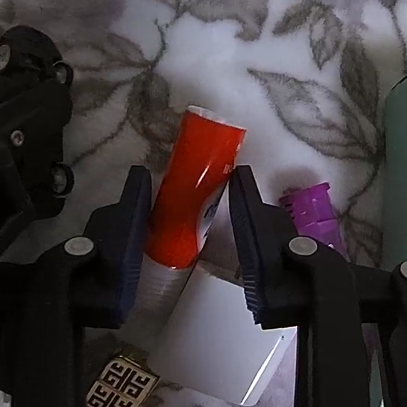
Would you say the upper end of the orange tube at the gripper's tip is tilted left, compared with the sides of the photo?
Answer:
No
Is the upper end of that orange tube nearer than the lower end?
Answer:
Yes
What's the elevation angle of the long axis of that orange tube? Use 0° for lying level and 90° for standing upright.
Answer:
11 degrees
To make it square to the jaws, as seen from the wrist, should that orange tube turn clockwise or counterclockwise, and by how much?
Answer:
Turn it counterclockwise by 19 degrees
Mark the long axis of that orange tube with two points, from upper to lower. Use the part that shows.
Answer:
column 217, row 113 and column 165, row 265
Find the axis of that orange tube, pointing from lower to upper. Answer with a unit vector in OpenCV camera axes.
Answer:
(0.32, -0.93, -0.20)
